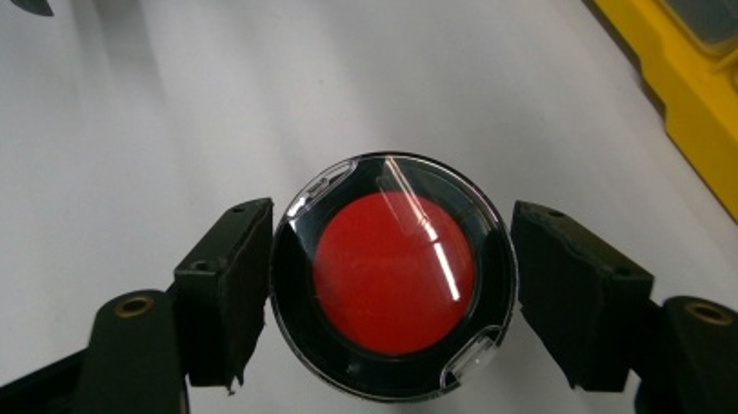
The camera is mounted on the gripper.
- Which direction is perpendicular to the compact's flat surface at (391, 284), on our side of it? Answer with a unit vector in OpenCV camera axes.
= [0.05, -0.23, -0.97]
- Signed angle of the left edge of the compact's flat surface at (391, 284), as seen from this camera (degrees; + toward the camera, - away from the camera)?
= 6
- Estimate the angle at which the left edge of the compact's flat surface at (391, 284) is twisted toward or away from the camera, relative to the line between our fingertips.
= 0°
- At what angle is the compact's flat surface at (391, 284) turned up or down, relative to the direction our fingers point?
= up by 33°
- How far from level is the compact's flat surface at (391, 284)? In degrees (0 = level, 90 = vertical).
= 5°
